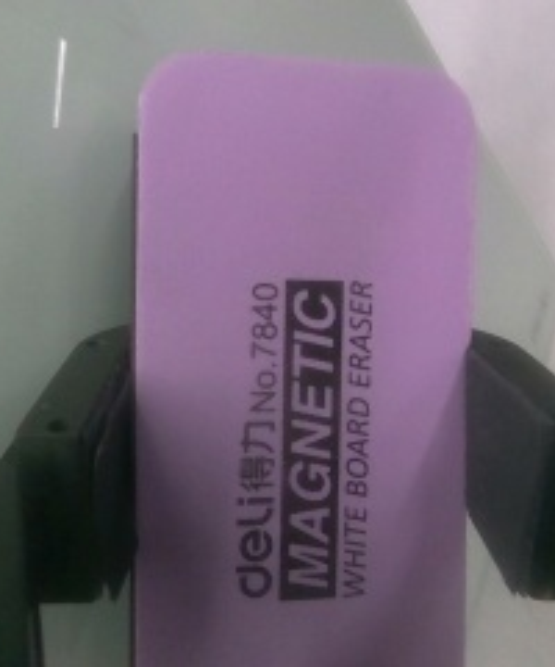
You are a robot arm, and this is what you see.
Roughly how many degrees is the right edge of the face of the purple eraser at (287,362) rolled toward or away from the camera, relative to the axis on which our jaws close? 5 deg away from the camera
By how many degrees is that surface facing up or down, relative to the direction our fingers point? 21 deg up
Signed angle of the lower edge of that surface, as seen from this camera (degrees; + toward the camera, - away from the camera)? 1
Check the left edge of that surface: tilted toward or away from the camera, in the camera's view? Toward the camera
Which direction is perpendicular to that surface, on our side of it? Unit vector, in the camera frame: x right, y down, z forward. x=0.16, y=-0.07, z=-0.99
